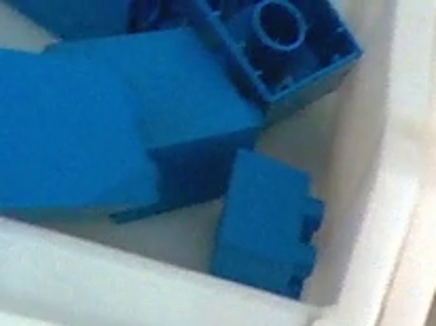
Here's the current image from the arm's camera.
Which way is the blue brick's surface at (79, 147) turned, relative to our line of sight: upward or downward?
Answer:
Upward
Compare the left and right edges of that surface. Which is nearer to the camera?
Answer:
The left edge
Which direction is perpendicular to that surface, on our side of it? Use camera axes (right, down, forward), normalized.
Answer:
x=0.59, y=-0.27, z=-0.76
